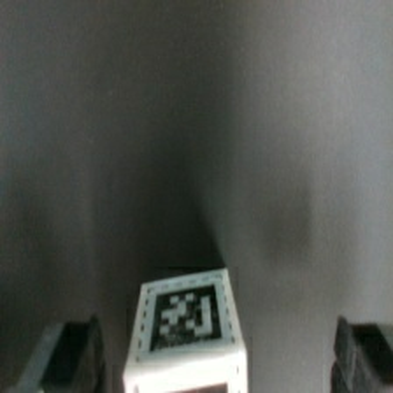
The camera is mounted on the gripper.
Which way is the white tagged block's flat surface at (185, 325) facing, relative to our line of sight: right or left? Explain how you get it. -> Normal (right, down, forward): x=-0.08, y=-0.96, z=-0.25
Result: left
